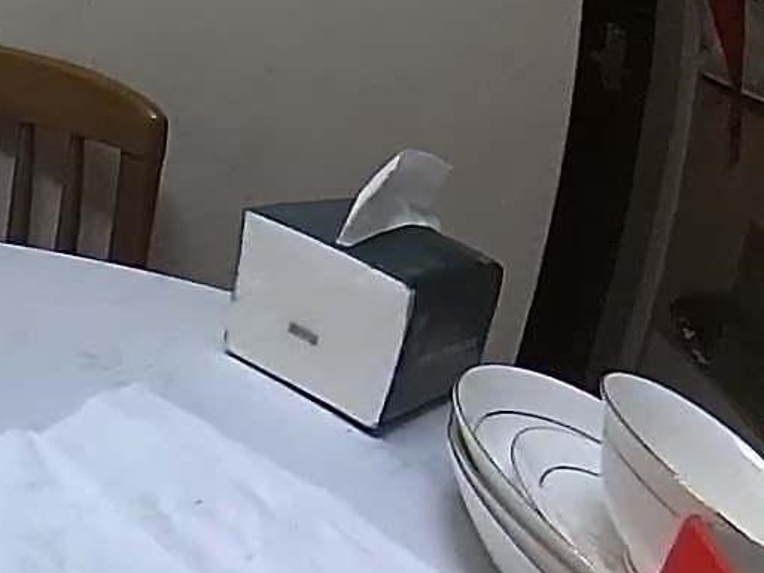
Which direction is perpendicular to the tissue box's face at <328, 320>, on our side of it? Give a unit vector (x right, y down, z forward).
(-0.38, 0.13, -0.91)
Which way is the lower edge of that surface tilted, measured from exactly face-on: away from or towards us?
away from us
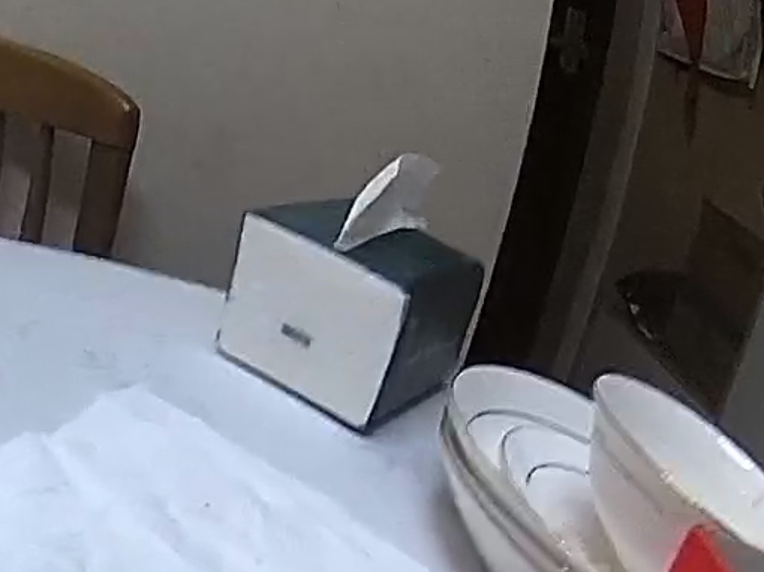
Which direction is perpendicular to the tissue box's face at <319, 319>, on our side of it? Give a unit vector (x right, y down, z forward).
(-0.33, 0.14, -0.93)
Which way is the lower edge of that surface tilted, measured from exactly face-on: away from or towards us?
away from us
